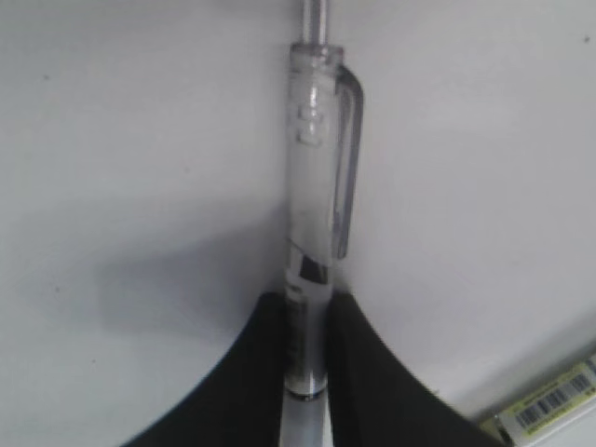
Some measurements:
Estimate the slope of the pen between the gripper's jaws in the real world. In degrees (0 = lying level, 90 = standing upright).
4 degrees
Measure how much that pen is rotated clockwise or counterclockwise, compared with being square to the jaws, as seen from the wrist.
clockwise by 3 degrees
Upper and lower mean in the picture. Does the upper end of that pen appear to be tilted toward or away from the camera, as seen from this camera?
toward the camera
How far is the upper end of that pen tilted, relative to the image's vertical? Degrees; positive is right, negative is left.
4
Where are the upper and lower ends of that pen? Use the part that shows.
column 331, row 0 and column 301, row 398
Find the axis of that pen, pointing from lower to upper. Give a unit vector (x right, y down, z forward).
(0.06, -0.94, -0.34)
